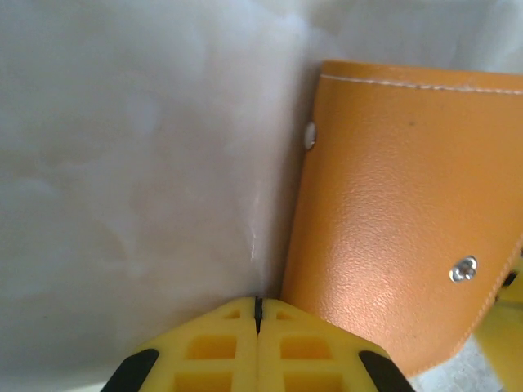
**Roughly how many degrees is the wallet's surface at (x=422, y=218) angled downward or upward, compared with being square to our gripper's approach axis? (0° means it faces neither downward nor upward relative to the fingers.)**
downward by 2 deg

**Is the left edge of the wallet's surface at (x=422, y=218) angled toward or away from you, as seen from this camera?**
toward me

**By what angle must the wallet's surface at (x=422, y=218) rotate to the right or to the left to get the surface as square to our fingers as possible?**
turn it to the left by 17 deg

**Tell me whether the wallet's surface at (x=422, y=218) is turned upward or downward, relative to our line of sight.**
downward

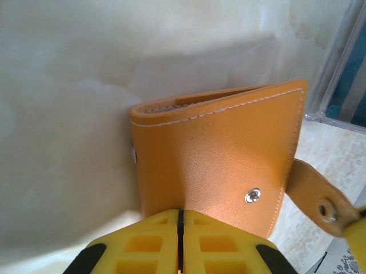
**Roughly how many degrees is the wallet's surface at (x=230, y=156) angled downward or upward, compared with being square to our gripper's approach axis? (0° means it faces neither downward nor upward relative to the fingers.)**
downward by 1 deg

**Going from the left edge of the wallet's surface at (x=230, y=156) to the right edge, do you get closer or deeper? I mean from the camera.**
deeper

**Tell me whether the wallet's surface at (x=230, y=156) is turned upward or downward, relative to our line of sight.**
downward

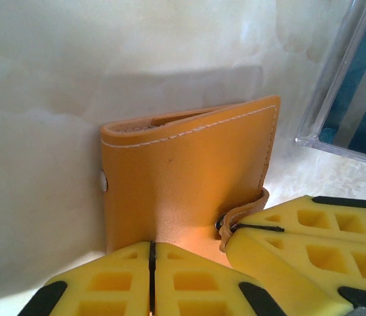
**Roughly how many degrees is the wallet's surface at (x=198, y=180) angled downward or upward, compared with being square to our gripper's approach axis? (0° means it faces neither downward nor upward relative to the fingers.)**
downward by 2 deg

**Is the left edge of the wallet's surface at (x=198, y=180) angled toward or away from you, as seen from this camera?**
toward me

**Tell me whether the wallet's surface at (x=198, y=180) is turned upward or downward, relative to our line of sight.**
downward

